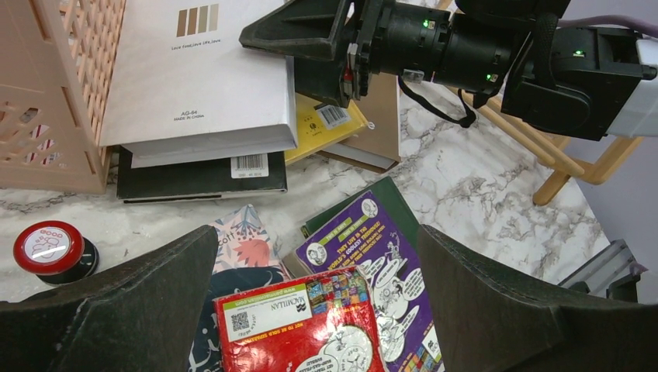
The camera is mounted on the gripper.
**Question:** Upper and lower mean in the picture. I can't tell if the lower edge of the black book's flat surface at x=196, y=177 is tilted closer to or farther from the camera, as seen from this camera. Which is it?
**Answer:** closer

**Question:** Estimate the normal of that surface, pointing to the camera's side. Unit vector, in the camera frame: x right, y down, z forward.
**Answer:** (0.15, -0.32, -0.94)

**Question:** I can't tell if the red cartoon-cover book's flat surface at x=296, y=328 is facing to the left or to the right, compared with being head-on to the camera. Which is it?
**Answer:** right

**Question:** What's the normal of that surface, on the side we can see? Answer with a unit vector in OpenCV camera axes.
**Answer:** (0.38, -0.30, -0.88)

